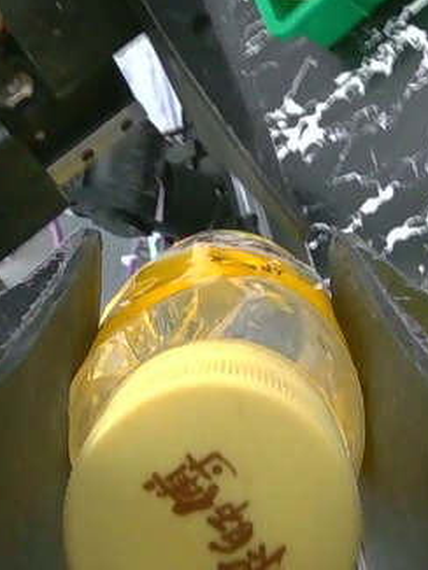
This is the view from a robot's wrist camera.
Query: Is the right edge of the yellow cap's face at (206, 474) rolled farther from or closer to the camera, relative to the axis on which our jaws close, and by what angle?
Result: 1 deg closer
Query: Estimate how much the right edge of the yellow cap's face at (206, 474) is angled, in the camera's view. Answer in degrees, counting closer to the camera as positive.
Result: 3
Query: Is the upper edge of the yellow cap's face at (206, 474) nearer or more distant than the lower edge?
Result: Nearer
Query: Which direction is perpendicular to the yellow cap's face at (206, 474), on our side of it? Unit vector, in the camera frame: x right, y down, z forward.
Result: (-0.04, 0.17, -0.98)
